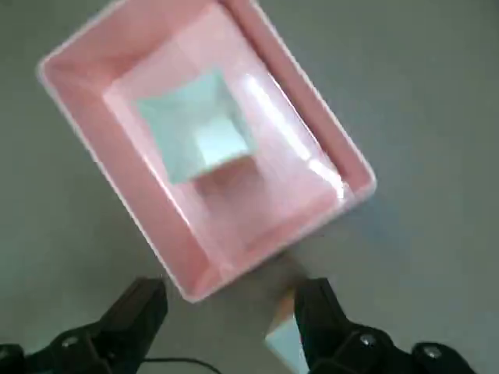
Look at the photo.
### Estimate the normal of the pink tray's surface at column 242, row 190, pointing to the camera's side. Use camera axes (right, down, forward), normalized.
x=-0.12, y=0.03, z=-0.99

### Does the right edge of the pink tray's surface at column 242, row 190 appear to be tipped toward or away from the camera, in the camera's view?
Toward.

